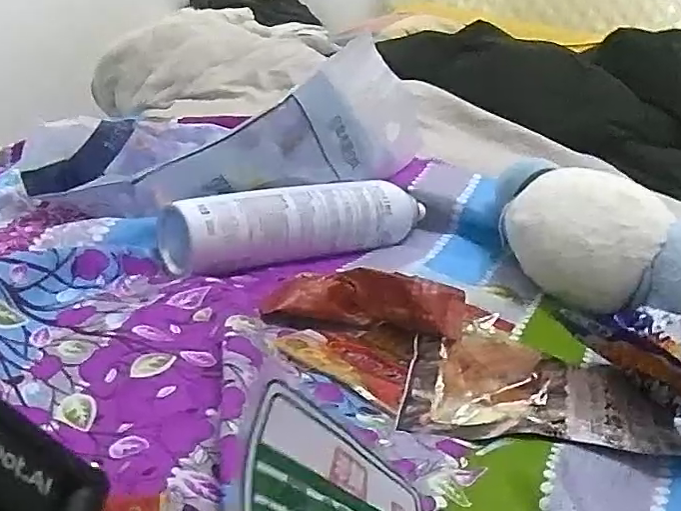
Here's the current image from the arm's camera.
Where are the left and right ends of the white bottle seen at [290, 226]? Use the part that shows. [157, 251] and [423, 208]
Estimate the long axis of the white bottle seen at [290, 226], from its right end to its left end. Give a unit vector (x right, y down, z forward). x=-0.78, y=0.14, z=-0.61
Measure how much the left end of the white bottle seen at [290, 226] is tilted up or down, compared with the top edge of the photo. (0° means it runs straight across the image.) down by 9°
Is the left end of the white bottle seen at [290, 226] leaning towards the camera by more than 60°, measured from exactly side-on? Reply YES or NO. NO
